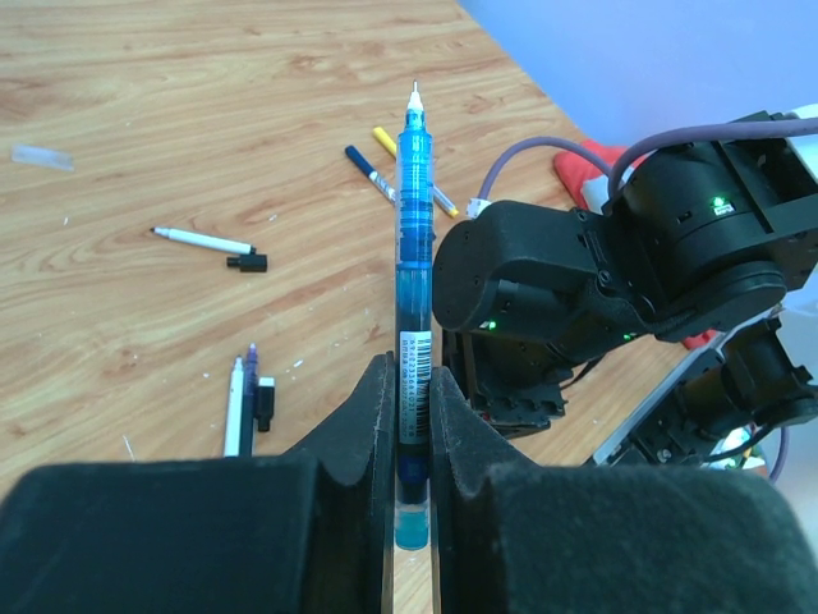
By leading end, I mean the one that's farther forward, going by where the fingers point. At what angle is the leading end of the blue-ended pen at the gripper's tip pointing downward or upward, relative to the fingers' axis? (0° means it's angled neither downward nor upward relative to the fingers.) Up by 41°.
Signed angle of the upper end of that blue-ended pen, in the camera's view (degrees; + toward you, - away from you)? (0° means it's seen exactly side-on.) 1
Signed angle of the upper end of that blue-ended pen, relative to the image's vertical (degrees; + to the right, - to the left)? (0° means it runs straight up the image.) 1
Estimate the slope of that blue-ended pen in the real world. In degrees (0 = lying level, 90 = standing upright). 31°.
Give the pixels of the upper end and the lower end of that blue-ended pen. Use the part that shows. (416, 82) and (411, 549)
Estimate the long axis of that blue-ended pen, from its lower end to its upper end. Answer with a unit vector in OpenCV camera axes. [0.01, -1.00, 0.00]
